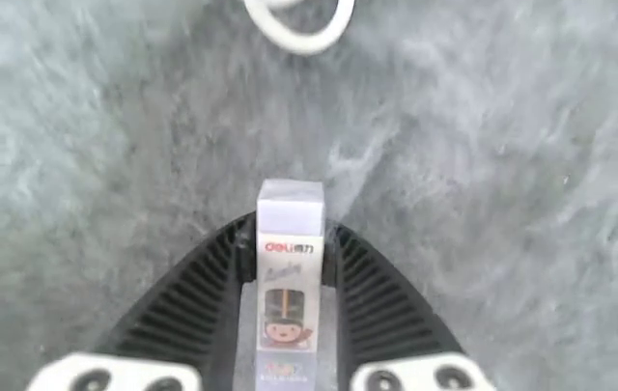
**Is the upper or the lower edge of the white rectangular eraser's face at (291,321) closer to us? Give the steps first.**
Normal (right, down, forward): [0.04, 0.42, -0.91]
Result: the upper edge

